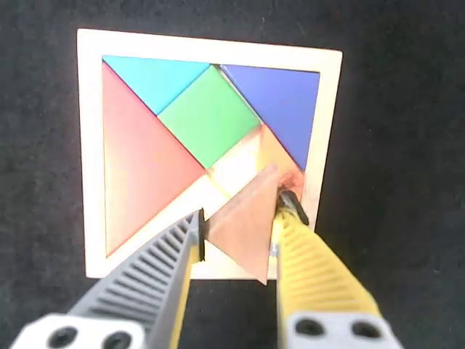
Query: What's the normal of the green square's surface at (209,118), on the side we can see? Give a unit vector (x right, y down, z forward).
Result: [0.08, 0.26, -0.96]
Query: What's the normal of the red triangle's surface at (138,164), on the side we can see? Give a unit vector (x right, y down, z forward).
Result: [0.10, 0.23, -0.97]
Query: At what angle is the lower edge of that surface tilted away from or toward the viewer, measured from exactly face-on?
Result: 12° away
